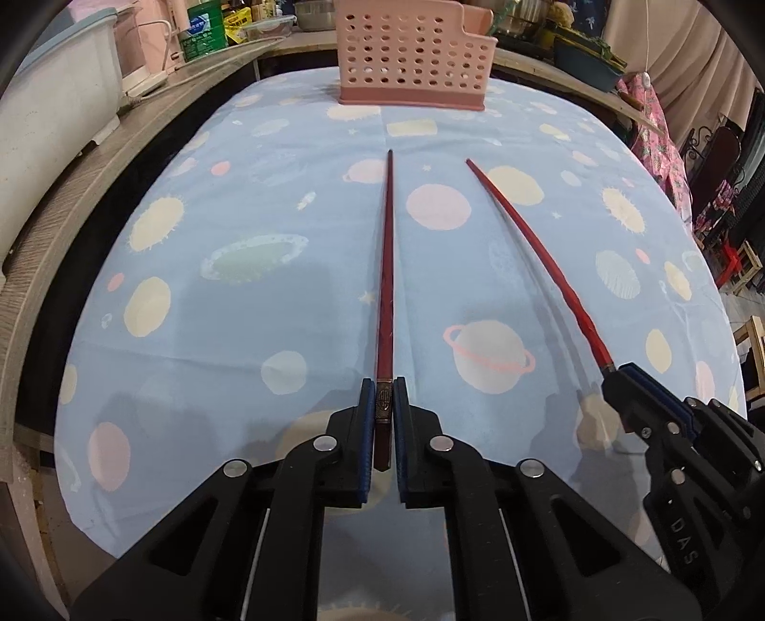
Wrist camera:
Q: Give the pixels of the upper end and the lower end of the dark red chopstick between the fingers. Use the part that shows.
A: (x=390, y=150) and (x=381, y=470)
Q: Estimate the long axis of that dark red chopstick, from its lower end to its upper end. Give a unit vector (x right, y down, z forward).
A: (0.03, -0.84, 0.55)
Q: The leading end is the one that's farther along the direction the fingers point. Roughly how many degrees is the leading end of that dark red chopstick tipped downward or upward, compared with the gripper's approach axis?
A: 41 degrees upward
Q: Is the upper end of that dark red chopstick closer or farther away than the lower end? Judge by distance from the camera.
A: Farther away
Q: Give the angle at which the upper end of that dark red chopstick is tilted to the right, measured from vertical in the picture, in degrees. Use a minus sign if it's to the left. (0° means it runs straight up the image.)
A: 2
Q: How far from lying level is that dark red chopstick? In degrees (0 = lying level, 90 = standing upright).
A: 5 degrees
